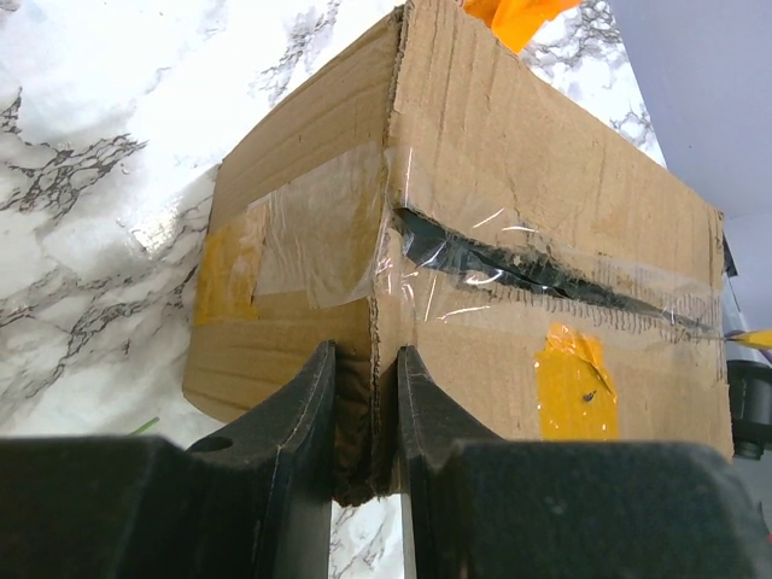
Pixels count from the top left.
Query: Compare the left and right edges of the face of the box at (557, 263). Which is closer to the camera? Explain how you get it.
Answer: Normal (right, down, forward): [0.56, -0.05, -0.83]
Result: left
